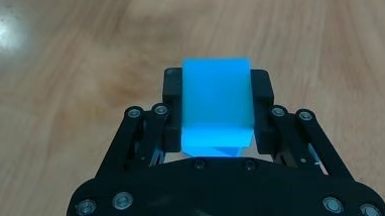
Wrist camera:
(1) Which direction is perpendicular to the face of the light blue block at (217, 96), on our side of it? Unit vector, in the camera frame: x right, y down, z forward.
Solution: (0.04, -0.48, -0.87)
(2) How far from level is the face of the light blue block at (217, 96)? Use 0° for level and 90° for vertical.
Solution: 8°
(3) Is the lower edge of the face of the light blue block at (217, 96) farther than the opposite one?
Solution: No
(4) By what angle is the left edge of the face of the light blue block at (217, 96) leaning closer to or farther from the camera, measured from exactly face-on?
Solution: 6° closer to the camera
